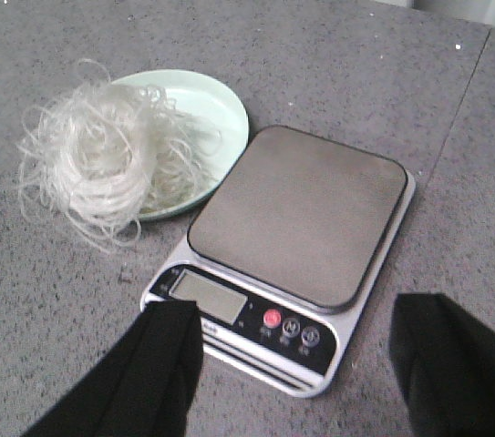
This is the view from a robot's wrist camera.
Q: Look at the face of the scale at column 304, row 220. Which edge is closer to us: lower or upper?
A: The lower edge
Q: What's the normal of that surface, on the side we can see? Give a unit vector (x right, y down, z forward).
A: (-0.13, -0.52, -0.85)
